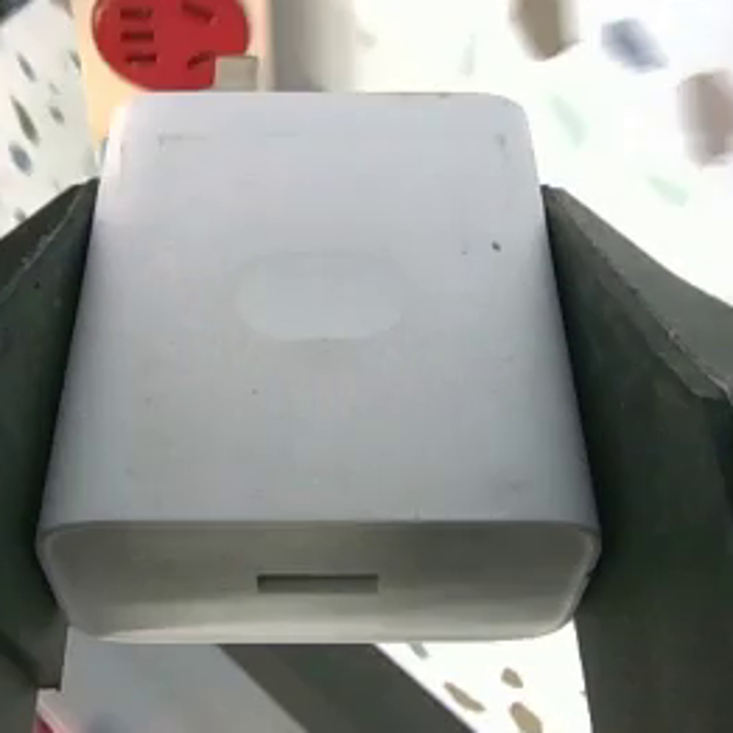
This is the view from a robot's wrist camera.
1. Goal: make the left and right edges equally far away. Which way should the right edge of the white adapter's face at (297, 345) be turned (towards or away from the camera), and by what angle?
0 deg.
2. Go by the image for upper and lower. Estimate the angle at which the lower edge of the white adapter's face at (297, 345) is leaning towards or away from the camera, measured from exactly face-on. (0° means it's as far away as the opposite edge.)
Towards by 28 deg.
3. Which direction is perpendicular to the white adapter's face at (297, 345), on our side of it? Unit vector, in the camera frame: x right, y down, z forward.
x=0.05, y=-0.45, z=-0.89
